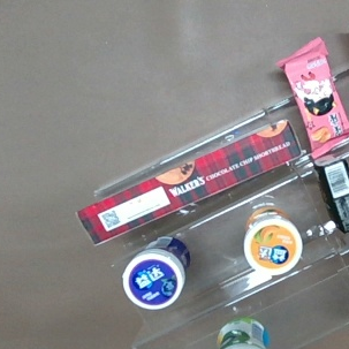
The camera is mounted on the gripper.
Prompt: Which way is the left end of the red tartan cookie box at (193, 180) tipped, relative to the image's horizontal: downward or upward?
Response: downward

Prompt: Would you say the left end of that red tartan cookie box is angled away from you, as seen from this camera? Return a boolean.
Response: true

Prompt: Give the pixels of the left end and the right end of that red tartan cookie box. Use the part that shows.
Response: (85, 229) and (294, 134)

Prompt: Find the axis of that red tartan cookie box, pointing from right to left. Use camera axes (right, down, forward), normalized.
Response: (-0.89, 0.42, 0.18)

